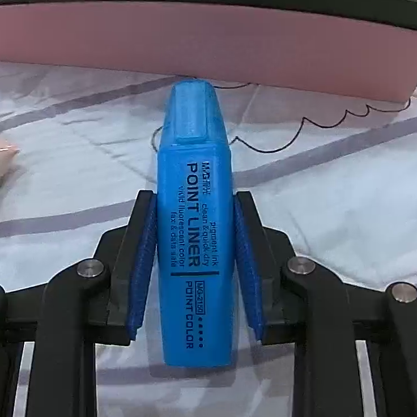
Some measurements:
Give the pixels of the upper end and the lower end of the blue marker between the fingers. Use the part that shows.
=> column 195, row 80 and column 193, row 367
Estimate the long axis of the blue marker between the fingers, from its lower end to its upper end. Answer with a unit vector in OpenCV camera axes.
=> x=-0.01, y=-0.98, z=0.21
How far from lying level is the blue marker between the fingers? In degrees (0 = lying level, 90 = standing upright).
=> 5°
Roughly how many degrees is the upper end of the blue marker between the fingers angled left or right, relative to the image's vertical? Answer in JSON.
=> {"direction": "none", "degrees": 0}
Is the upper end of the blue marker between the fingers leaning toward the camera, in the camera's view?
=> no
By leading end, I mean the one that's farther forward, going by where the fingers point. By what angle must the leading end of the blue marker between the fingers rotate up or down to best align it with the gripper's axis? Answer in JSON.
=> {"turn": "down", "degrees": 48}
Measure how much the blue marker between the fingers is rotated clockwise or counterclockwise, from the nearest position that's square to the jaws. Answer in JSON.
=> {"direction": "clockwise", "degrees": 1}
